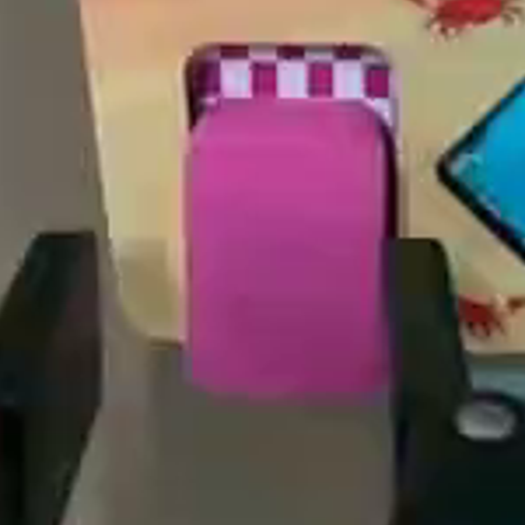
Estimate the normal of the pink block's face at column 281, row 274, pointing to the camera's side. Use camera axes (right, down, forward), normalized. (-0.07, 0.51, -0.85)
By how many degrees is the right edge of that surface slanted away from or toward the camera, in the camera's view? toward the camera by 4 degrees
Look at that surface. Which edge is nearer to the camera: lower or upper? the upper edge
